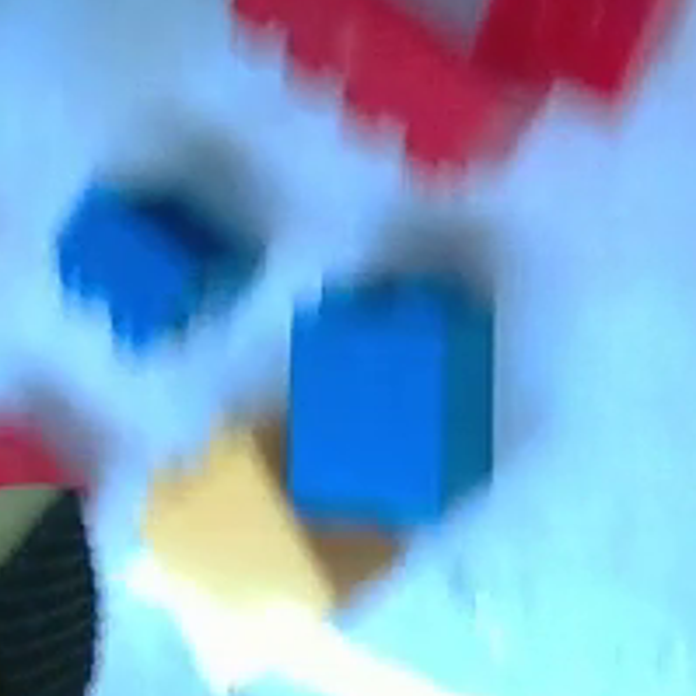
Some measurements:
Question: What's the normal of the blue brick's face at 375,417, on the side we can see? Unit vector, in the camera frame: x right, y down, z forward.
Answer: (-0.39, 0.10, -0.91)

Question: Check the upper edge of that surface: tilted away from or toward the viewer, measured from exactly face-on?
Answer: toward

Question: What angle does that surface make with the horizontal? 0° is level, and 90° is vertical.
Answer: 1 degree

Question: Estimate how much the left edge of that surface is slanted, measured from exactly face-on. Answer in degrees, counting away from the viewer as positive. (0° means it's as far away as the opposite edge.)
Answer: 22

